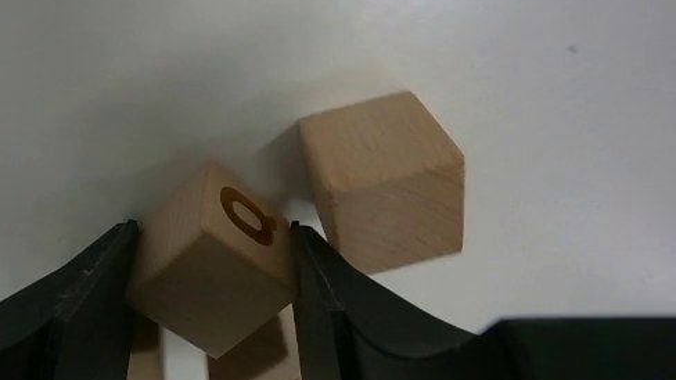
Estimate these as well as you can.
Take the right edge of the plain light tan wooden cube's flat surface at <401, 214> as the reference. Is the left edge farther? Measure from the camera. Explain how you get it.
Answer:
Normal (right, down, forward): x=0.25, y=0.61, z=-0.75
Result: No.
